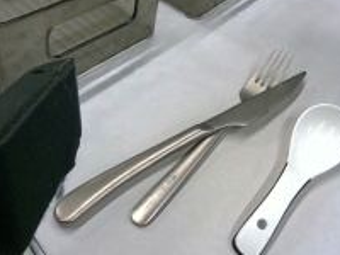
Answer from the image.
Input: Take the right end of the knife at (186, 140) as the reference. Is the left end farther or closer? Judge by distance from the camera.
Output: closer
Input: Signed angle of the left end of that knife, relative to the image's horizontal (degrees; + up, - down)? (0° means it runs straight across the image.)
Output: -27
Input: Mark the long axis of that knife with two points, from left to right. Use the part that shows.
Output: (52, 208) and (308, 77)
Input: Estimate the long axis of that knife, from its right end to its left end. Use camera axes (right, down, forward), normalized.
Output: (-0.84, 0.39, -0.38)
